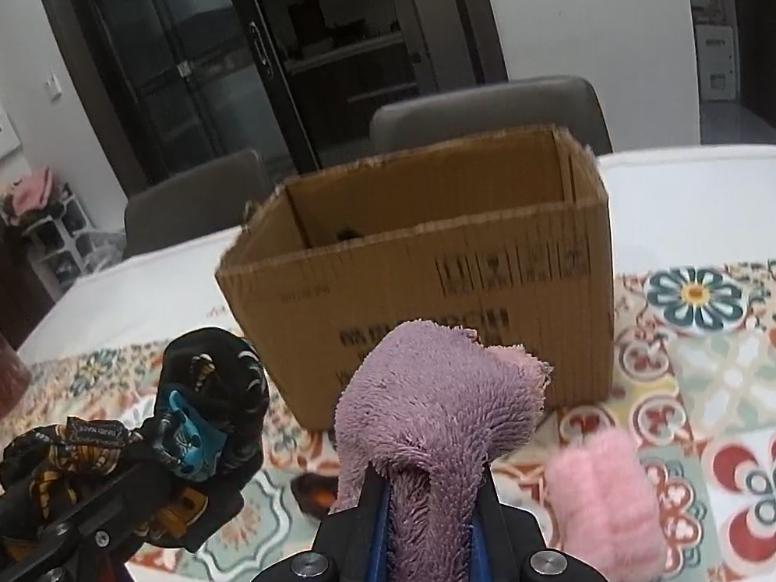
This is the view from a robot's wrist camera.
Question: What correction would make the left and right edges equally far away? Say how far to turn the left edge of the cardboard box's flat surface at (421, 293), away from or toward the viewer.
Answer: turn it toward the viewer by 6°

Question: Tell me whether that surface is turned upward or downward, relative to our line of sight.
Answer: down

